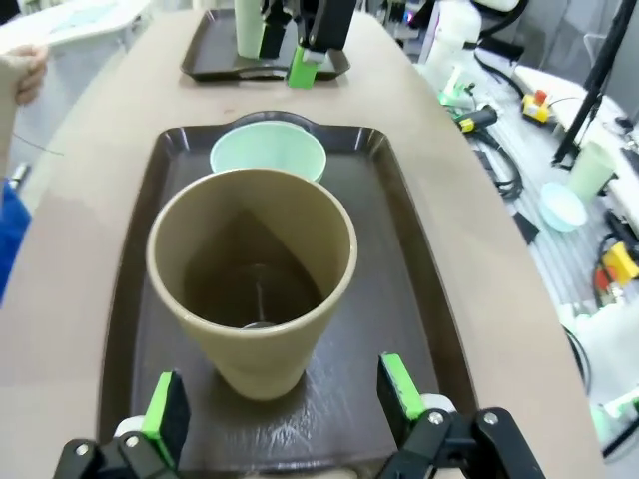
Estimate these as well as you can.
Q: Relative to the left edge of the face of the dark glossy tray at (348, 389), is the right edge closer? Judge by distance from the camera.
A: No
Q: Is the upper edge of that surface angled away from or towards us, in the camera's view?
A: Away
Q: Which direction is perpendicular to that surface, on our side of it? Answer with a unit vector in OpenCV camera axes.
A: [0.11, -0.62, -0.78]
